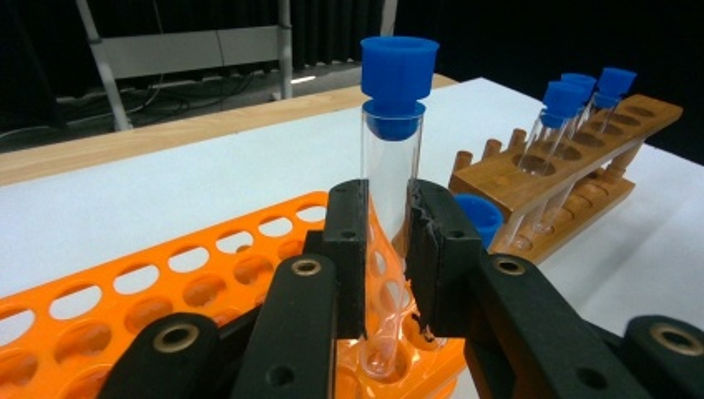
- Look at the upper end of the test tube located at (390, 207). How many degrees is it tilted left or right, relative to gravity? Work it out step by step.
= Ends: upper (399, 37); lower (381, 378)
Axis, lower to upper (right, down, forward): x=-0.01, y=-0.86, z=-0.50
Up: x=0.08, y=-0.79, z=-0.61
Result: left by 7 deg
